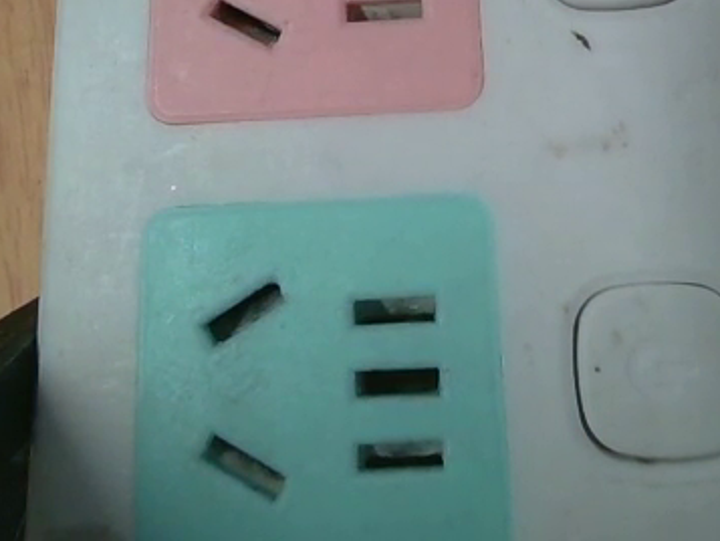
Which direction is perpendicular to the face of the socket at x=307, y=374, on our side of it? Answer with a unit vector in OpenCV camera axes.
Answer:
[-0.15, 0.05, -0.99]
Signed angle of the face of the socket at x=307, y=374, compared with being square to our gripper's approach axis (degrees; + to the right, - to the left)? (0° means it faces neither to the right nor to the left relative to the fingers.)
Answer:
-4
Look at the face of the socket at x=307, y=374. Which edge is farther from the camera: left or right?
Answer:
The left edge
